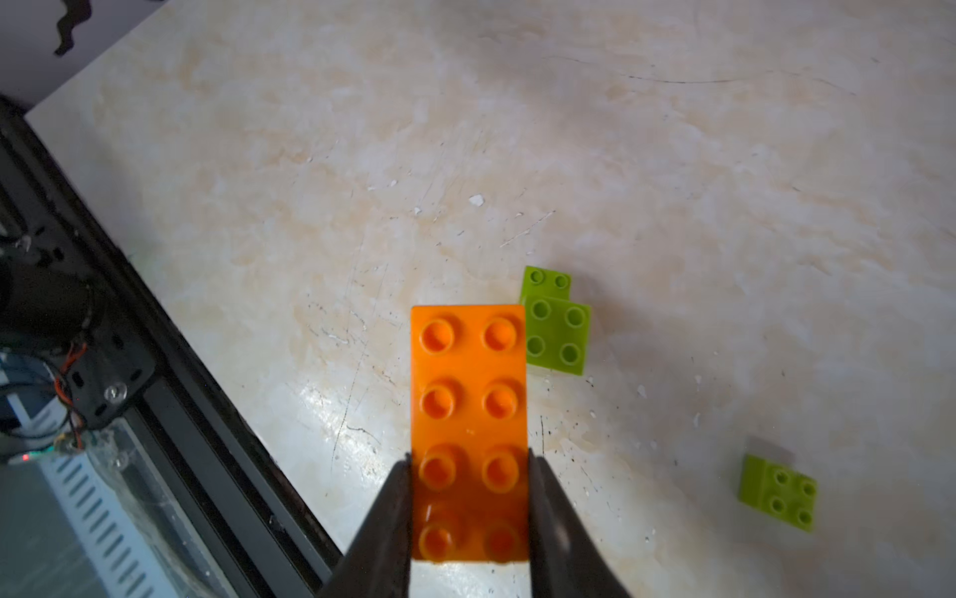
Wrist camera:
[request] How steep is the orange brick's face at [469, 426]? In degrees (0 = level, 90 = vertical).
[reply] 8 degrees.
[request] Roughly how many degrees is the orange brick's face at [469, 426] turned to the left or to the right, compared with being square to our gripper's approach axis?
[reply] 1 degree left.
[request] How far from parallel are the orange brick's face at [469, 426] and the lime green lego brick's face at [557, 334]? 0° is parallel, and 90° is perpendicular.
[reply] 5 degrees.
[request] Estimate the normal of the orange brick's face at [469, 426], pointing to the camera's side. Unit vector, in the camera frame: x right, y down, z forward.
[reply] [0.02, -0.10, -1.00]
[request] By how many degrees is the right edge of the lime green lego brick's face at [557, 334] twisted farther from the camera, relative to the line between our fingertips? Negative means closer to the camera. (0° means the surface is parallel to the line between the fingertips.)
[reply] -3
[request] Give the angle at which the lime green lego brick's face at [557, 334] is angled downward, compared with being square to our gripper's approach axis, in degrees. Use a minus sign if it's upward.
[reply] -38
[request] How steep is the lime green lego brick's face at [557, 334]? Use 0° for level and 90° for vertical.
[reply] 3 degrees.
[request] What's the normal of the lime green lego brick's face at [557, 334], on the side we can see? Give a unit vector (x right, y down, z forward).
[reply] [-0.02, -0.18, -0.98]
